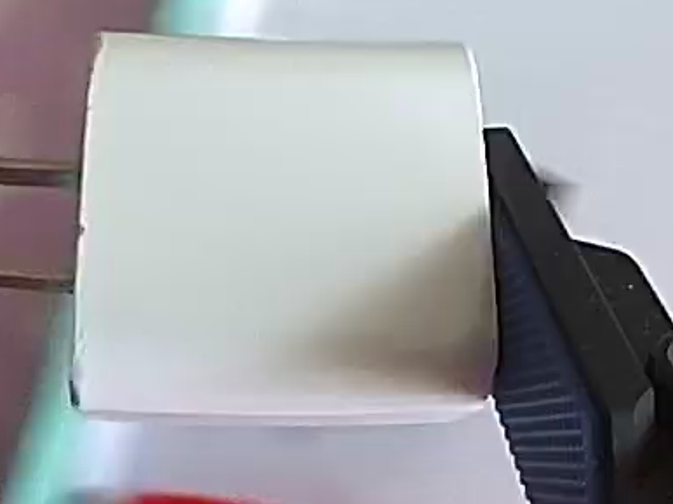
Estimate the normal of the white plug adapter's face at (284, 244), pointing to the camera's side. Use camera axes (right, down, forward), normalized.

[0.11, -0.16, -0.98]

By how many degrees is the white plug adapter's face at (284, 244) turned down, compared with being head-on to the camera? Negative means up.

-10

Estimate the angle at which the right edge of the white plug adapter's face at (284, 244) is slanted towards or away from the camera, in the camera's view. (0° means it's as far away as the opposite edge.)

4 degrees away

